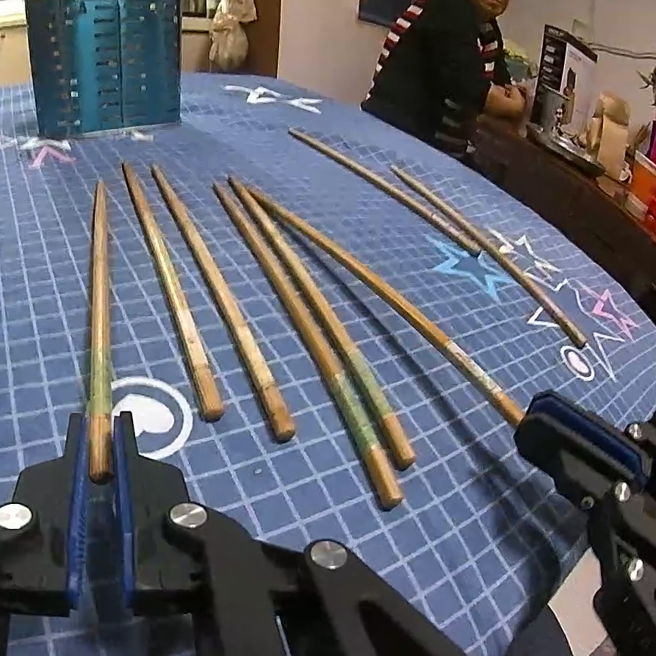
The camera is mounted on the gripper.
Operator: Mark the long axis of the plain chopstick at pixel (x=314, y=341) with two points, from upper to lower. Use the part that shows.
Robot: (x=215, y=183) and (x=394, y=507)
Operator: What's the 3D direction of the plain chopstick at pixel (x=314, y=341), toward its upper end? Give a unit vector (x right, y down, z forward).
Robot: x=-0.42, y=-0.65, z=0.63
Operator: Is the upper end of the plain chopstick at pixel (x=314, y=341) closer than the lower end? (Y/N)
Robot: N
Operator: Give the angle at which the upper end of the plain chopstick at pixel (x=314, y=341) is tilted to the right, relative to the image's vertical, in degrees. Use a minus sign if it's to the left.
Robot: -29
